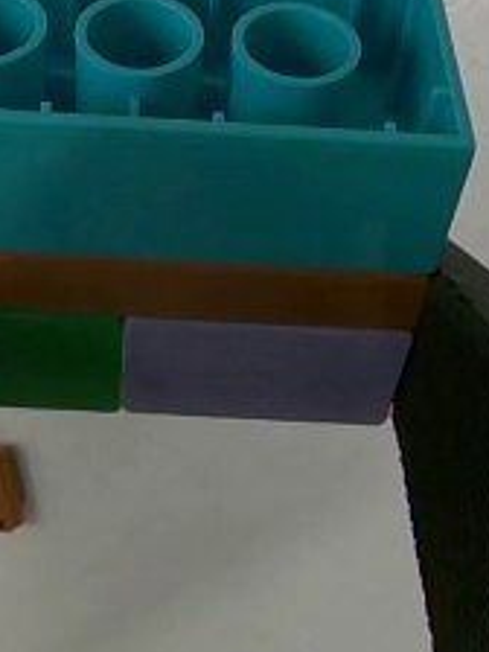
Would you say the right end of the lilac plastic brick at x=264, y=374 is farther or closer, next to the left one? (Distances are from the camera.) Farther.
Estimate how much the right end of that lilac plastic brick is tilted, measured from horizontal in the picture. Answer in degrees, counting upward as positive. -5
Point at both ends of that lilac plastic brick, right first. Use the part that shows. x=408, y=386 and x=123, y=362
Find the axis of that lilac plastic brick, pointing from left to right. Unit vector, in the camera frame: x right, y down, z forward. x=0.99, y=0.08, z=0.15
